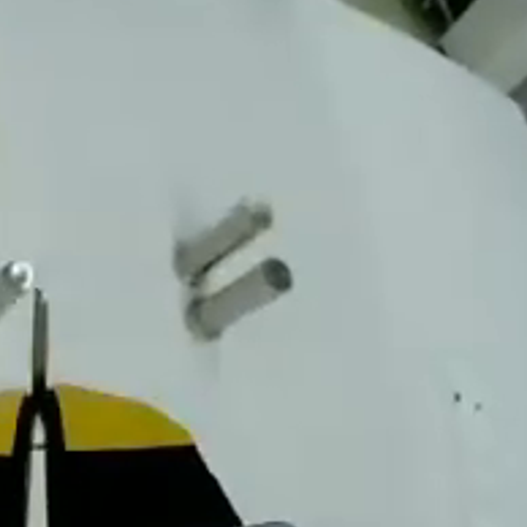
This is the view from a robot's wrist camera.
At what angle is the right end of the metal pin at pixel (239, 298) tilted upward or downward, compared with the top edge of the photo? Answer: 32 degrees upward
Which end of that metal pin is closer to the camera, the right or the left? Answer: the right end
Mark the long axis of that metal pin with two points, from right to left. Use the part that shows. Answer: (287, 267) and (190, 328)
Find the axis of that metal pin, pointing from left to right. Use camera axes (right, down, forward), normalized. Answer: x=0.64, y=-0.42, z=-0.64
